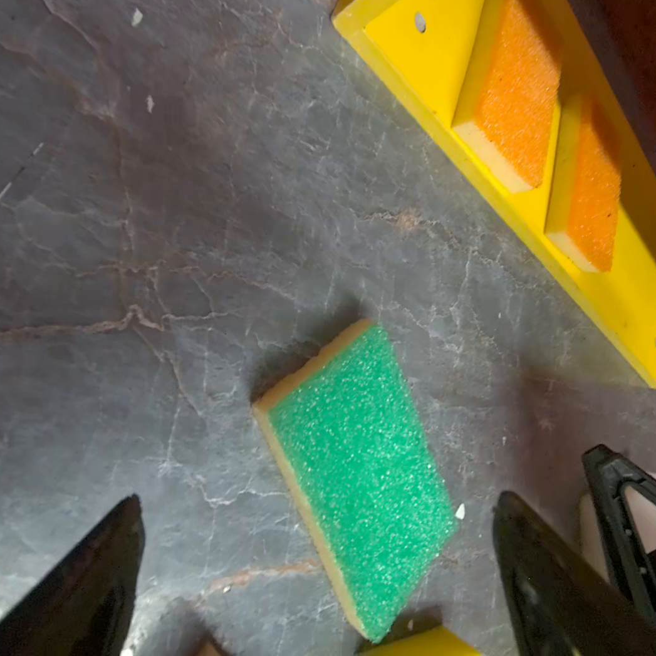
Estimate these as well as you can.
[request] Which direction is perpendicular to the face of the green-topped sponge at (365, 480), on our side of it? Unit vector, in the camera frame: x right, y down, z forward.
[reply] x=0.62, y=0.04, z=-0.78
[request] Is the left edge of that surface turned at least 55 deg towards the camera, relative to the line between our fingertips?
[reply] Nope.
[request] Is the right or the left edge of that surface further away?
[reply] The right edge.
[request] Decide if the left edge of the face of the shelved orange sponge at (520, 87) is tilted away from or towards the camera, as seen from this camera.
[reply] Towards the camera.
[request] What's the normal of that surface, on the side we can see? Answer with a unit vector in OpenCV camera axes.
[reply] x=0.61, y=0.05, z=-0.79
